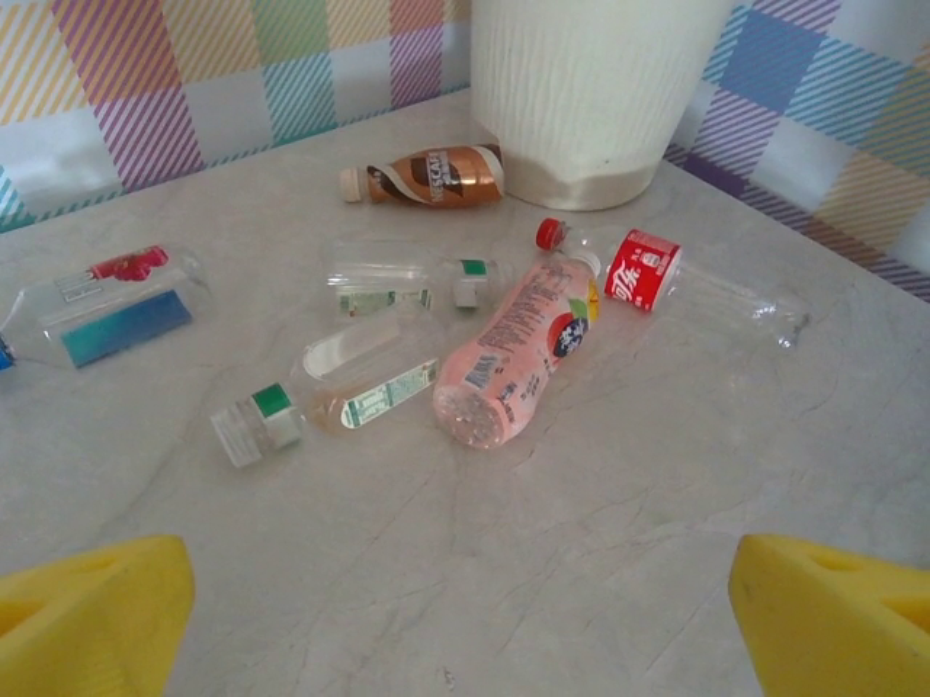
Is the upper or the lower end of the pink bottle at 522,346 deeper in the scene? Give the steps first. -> Ends: upper 589,251; lower 456,439
Axis, lower to upper (right, down, forward): (0.51, -0.64, 0.57)
Result: upper
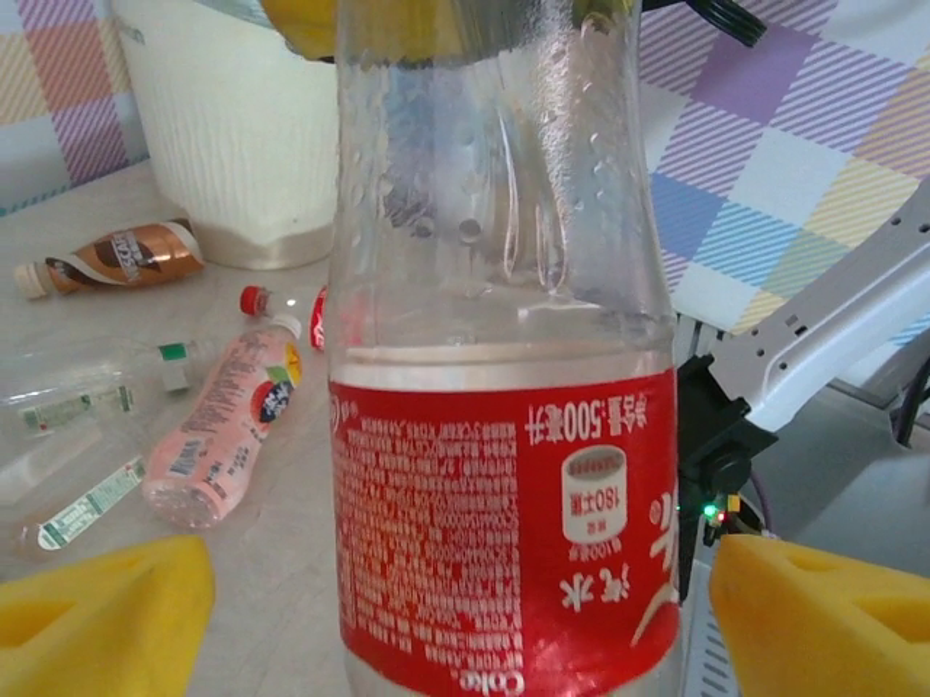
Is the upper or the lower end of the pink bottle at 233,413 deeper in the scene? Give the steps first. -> Ends: upper 293,317; lower 169,520
Axis, lower to upper (right, down, forward): (0.17, -0.67, 0.73)
Result: upper
